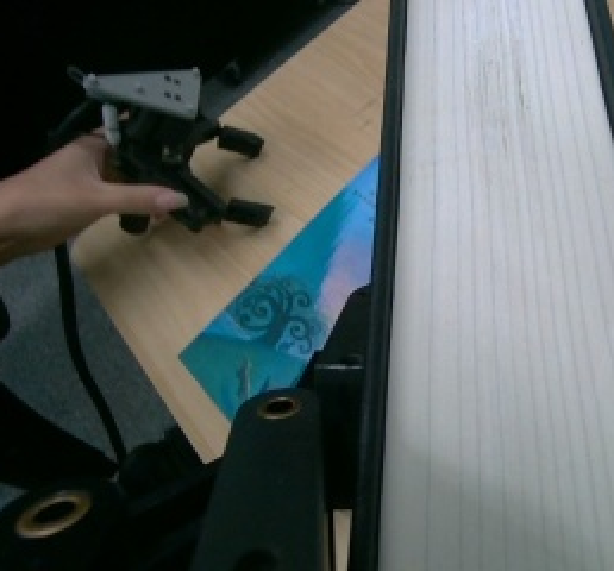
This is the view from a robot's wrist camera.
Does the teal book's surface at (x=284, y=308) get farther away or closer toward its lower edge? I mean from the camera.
closer

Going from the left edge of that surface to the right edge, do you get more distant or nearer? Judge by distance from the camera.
nearer

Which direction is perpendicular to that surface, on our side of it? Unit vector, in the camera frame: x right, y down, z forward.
x=-0.44, y=-0.45, z=-0.77

